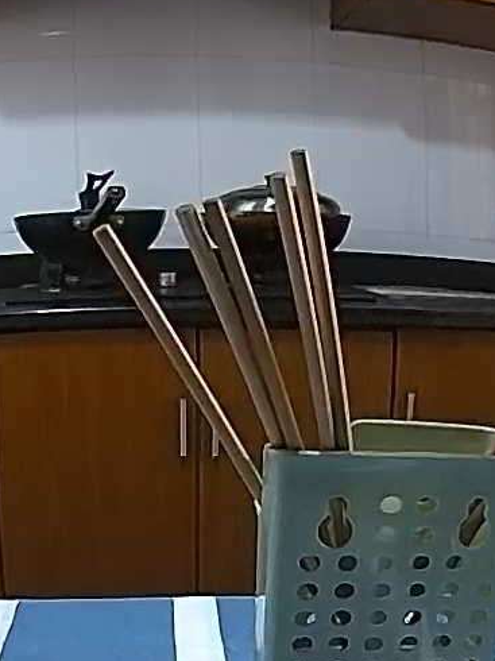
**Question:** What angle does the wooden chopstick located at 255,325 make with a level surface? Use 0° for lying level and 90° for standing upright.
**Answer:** 61°.

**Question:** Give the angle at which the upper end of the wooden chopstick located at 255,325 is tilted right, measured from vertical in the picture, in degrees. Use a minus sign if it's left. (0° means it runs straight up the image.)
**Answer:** -19

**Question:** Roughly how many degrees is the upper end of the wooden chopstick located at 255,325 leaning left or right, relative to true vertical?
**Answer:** Left by 19°.

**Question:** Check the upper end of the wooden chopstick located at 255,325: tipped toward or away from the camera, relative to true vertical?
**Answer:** Toward.

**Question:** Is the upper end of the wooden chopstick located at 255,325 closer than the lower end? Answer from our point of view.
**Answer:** Yes.

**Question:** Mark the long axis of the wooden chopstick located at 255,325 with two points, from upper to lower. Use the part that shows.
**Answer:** 211,201 and 296,449

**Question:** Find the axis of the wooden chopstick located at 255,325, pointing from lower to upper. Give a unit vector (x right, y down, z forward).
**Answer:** x=-0.29, y=-0.85, z=-0.45

